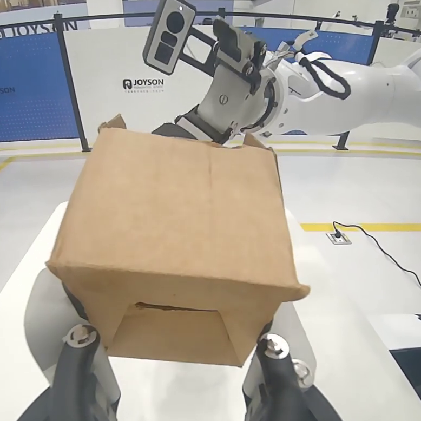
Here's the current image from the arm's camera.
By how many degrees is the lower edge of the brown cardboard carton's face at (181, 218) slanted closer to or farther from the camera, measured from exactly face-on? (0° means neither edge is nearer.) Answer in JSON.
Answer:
{"direction": "closer", "degrees": 43}
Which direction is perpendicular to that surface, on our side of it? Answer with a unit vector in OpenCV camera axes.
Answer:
x=0.19, y=-0.69, z=-0.70
